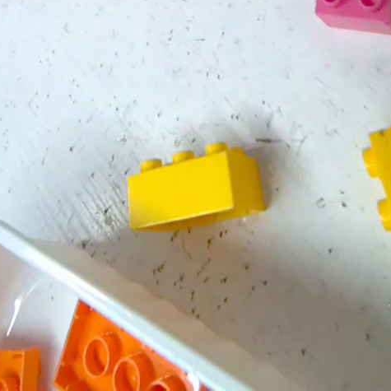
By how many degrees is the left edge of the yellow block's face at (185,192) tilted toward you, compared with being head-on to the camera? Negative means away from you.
-28
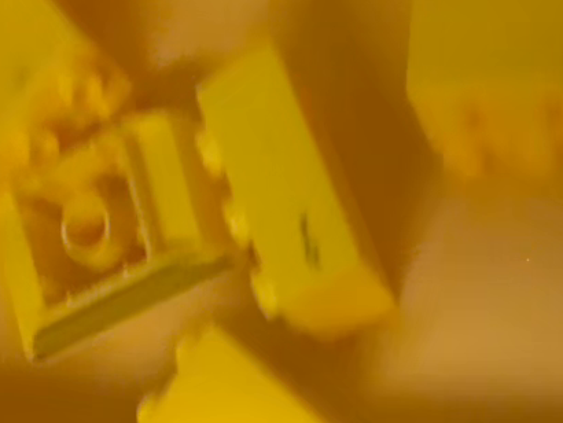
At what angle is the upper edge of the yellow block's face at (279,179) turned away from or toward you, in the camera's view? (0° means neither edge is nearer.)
away by 22°
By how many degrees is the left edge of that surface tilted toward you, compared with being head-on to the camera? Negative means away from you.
-22
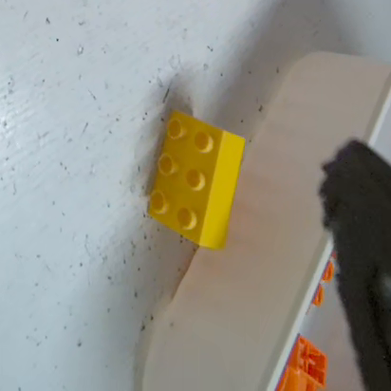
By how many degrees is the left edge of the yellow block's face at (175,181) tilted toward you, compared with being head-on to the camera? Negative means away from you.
-30
